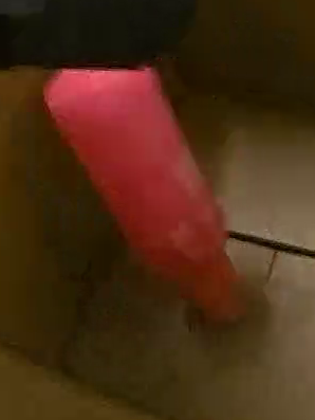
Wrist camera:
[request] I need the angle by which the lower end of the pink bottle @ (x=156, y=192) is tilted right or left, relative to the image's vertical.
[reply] 29° right.
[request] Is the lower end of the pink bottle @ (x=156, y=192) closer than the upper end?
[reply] Nope.
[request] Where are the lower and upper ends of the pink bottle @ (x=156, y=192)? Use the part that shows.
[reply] (x=230, y=322) and (x=86, y=58)
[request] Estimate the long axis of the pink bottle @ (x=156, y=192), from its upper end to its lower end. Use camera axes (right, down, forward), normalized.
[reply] (0.37, 0.70, 0.61)
